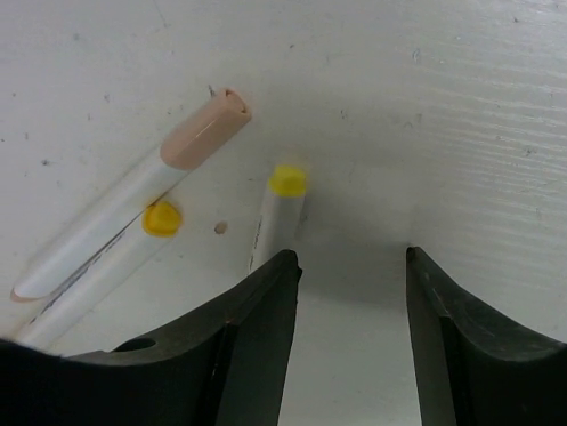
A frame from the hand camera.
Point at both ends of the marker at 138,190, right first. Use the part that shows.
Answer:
241,98 and 14,300
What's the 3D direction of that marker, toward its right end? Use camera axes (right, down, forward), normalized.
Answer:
[0.71, -0.54, -0.45]
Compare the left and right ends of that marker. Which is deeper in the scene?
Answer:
left
